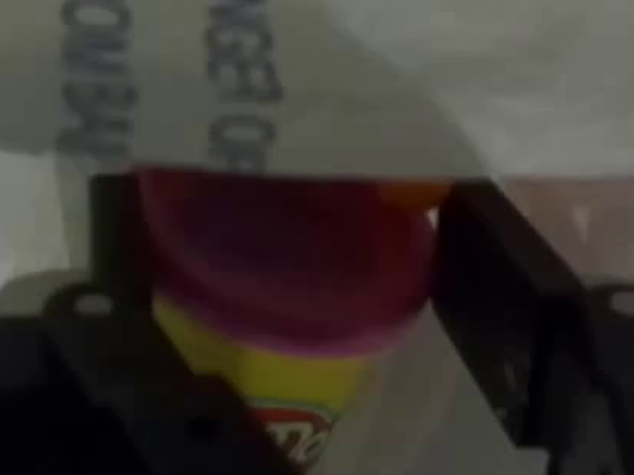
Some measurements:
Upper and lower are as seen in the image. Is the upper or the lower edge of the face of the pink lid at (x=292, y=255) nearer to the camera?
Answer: The lower edge
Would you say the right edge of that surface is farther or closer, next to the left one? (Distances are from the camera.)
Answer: Farther
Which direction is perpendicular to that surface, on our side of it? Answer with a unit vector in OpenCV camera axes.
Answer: x=0.33, y=-0.63, z=-0.71
